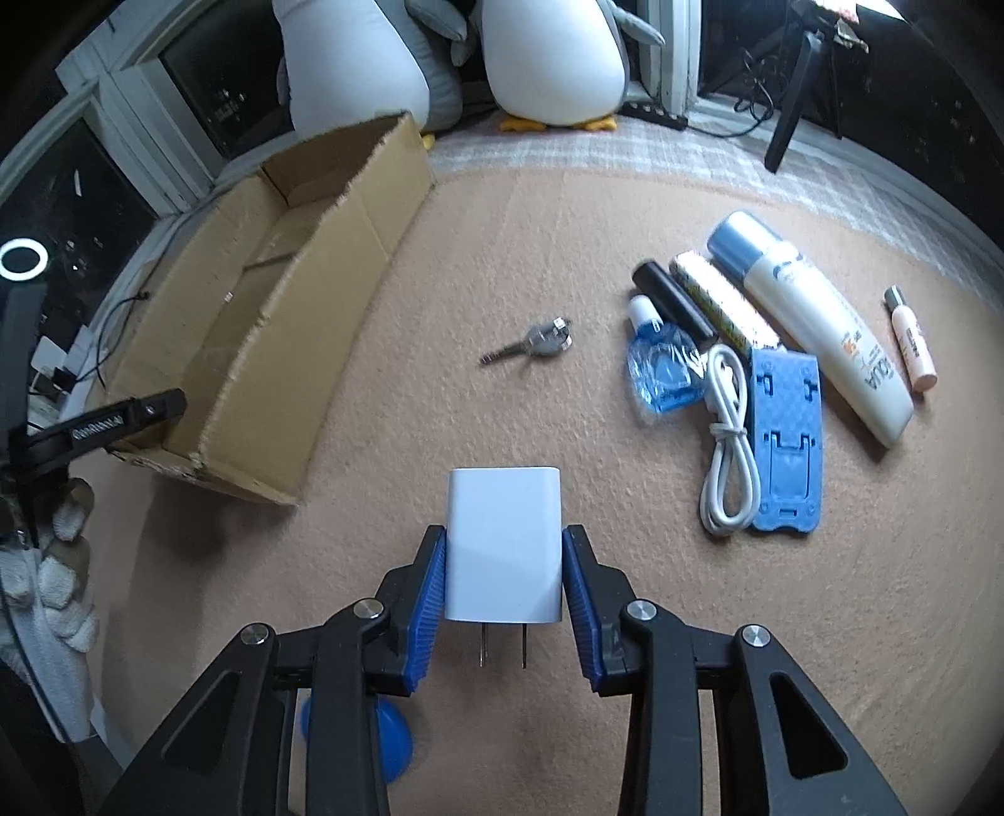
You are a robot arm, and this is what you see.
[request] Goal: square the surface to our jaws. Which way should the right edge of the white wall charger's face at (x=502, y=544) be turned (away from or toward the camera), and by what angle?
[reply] Turn it away from the camera by 6°.
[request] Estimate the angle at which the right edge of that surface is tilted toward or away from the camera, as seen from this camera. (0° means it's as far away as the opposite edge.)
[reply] Toward the camera by 6°.
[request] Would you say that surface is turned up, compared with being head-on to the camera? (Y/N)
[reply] Y
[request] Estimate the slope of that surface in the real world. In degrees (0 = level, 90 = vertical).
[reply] 5°.
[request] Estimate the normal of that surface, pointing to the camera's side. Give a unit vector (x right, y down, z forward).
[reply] x=-0.11, y=-0.49, z=-0.86
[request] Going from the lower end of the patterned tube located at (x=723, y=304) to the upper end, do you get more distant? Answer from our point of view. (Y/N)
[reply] Y
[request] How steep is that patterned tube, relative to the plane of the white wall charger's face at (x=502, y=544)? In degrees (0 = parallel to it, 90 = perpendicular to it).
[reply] 2°.
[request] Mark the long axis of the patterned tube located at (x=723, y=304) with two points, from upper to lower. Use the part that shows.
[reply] (x=675, y=255) and (x=767, y=356)
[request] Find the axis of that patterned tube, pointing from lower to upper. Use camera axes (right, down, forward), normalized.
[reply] x=-0.42, y=-0.78, z=0.45
